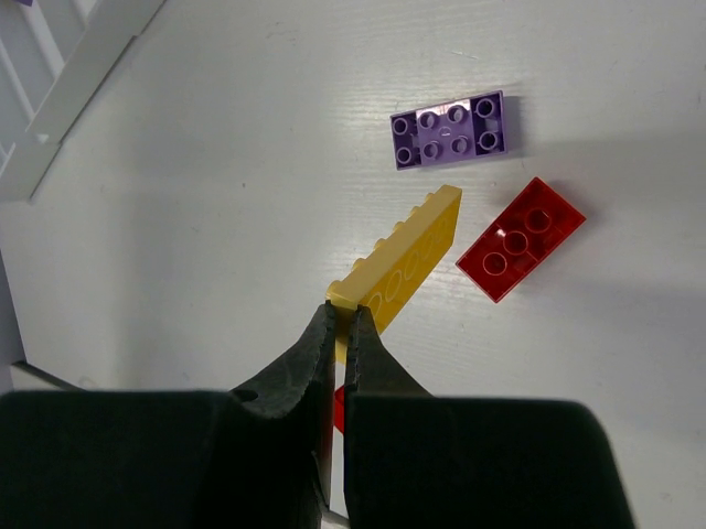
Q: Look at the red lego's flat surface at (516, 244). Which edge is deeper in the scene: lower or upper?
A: Lower.
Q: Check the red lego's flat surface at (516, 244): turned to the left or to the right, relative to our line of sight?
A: Left.
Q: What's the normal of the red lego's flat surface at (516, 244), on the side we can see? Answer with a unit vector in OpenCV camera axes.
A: [-0.52, 0.19, -0.83]
